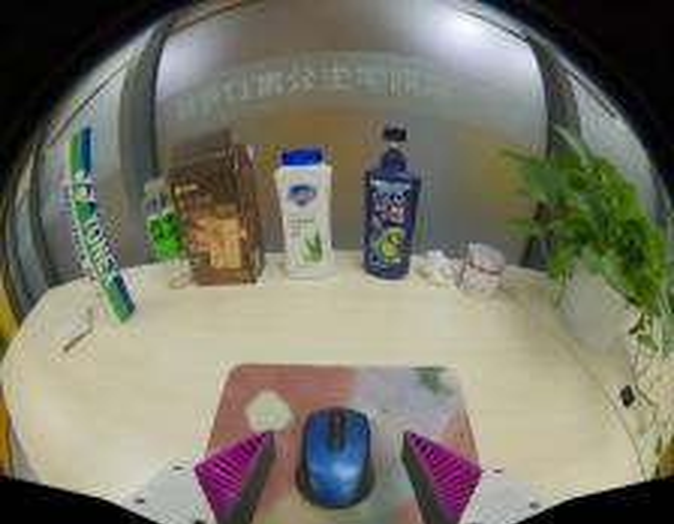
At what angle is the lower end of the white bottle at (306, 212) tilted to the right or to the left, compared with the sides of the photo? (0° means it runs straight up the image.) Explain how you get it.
Ends: lower (311, 276); upper (302, 150)
Result: Right by 4°
